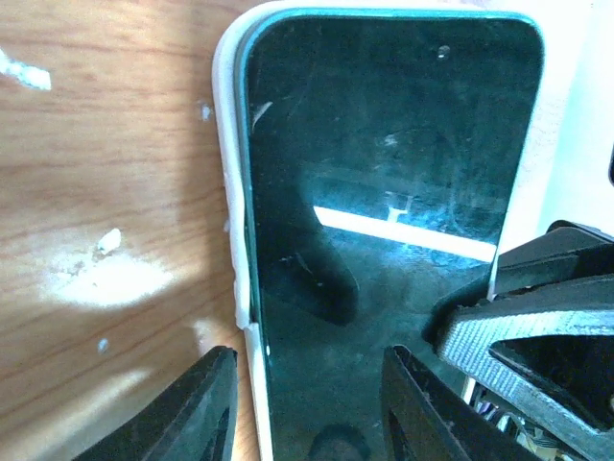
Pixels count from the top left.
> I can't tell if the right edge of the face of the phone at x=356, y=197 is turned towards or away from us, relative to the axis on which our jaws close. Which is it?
away
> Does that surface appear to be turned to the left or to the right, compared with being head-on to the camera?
right
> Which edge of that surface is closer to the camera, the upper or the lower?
upper
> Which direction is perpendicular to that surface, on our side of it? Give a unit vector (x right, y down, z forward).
x=0.32, y=0.37, z=-0.87
